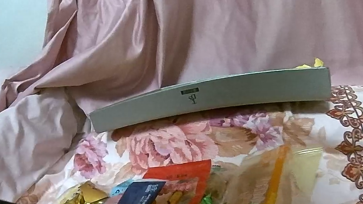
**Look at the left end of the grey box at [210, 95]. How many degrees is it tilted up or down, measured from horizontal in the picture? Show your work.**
Ends: left [90, 124]; right [331, 84]
Result: Down by 9°

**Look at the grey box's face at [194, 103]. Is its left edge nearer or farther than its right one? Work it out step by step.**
Normal (right, down, forward): (-0.37, 0.35, -0.86)
Result: Farther

